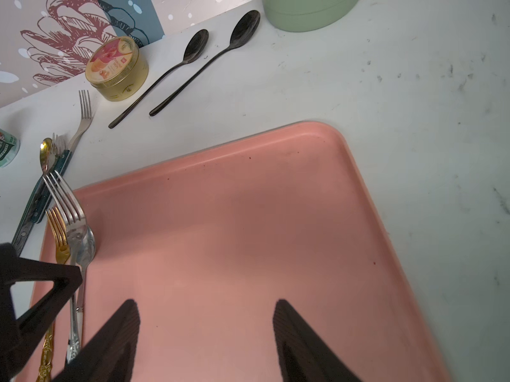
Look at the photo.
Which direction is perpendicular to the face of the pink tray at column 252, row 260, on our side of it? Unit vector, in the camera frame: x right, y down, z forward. x=-0.09, y=-0.38, z=-0.92
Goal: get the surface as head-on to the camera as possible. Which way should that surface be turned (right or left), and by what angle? turn it right by 5°
